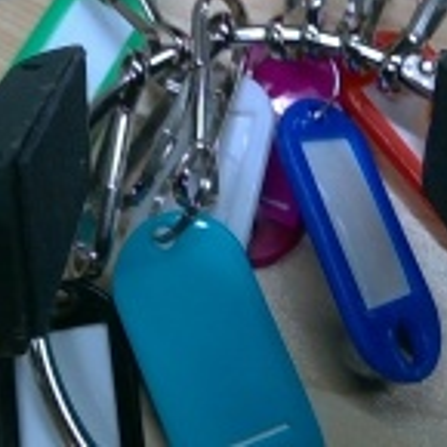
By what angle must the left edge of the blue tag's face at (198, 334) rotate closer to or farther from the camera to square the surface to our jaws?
turn it closer to the camera by 4°
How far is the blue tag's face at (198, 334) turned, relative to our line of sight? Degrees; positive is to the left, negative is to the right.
4
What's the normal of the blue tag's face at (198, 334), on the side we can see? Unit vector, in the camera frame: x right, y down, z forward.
(-0.03, -0.05, -1.00)
